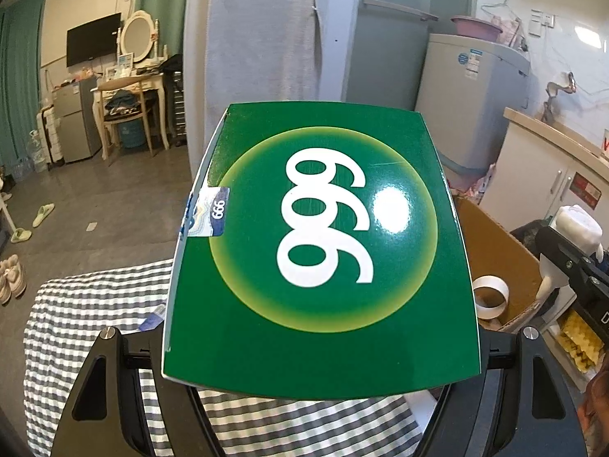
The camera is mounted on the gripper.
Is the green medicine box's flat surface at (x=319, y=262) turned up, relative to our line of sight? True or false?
true

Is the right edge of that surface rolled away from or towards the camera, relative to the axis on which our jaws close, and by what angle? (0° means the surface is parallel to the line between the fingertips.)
2° away from the camera

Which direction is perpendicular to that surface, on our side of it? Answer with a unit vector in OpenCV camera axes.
[0.00, -0.43, -0.90]

